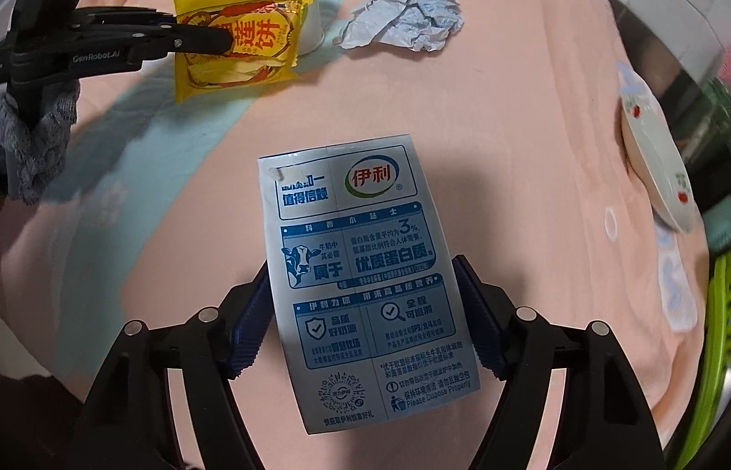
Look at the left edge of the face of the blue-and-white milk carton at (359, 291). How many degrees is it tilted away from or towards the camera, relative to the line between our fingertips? 4 degrees towards the camera
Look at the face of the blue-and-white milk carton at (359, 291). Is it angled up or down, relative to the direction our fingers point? Up
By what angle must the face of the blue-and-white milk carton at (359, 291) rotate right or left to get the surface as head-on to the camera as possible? Turn it 3 degrees left
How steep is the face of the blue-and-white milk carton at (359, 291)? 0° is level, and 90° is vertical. 4 degrees
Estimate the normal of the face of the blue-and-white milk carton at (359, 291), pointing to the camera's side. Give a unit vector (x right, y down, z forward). x=0.07, y=-0.24, z=-0.97
